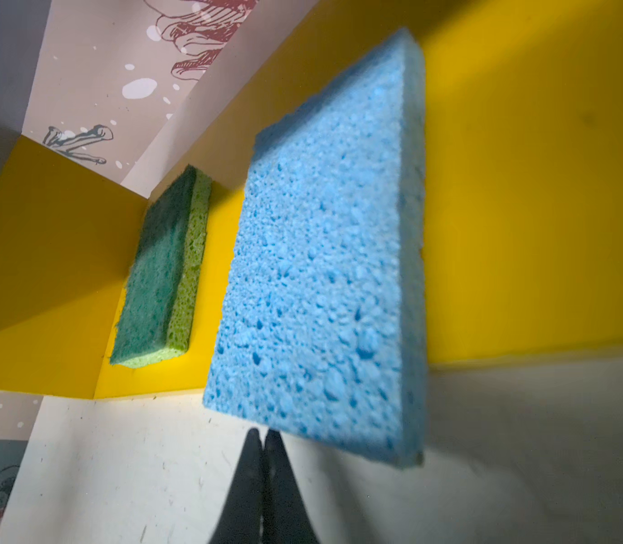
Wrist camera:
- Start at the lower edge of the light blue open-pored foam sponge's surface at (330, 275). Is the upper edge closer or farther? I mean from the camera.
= Farther
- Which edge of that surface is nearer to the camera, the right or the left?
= Right
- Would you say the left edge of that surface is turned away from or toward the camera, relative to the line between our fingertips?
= Away
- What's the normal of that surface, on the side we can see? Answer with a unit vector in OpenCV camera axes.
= (-0.63, -0.31, -0.71)
